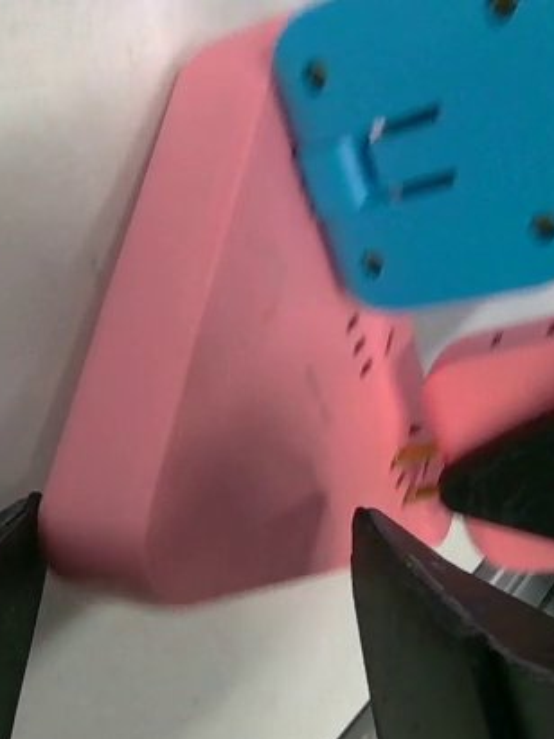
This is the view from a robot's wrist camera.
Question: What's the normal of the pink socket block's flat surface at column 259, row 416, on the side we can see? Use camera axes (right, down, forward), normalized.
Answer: x=0.80, y=-0.05, z=-0.60

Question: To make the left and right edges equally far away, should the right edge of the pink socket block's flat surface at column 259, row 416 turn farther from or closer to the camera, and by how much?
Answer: Turn it 52° closer to the camera.

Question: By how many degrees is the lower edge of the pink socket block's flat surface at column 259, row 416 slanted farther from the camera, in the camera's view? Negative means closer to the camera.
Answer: -1

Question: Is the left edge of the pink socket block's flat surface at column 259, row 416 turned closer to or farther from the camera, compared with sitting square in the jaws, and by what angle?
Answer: 49° closer.

